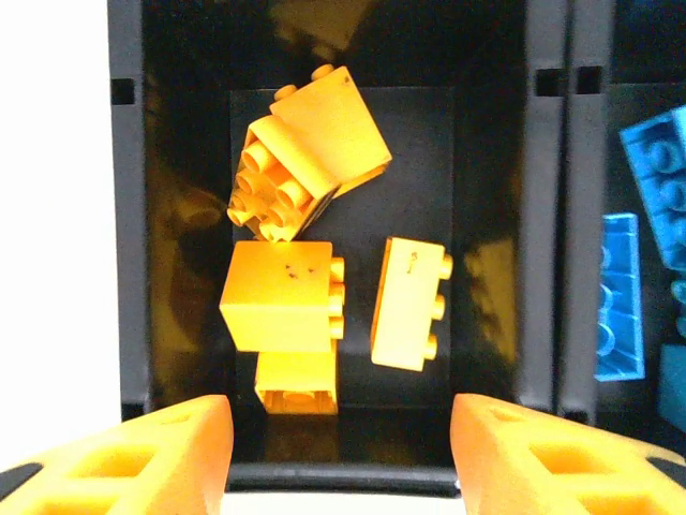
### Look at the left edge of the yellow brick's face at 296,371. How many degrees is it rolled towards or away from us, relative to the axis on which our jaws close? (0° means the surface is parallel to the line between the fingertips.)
away from us by 1 degree

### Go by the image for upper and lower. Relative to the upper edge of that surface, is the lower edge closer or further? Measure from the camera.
closer

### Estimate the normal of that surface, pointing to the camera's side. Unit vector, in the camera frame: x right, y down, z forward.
(-0.01, -0.46, -0.89)

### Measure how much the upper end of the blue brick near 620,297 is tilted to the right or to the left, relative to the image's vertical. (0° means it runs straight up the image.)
0 degrees

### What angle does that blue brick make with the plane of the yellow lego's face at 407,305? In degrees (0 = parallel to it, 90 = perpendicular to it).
2 degrees

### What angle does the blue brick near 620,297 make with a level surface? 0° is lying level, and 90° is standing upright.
1 degree

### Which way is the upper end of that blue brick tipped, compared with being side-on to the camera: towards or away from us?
towards us

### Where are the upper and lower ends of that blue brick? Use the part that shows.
620,213 and 620,383

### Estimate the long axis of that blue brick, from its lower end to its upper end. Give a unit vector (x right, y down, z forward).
(-0.06, -0.99, -0.08)

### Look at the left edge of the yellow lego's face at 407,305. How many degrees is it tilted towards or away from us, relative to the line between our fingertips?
away from us by 3 degrees

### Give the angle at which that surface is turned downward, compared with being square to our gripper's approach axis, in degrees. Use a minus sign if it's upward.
-22

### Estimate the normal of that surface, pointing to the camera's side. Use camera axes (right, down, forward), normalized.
(-0.04, 0.06, -1.00)

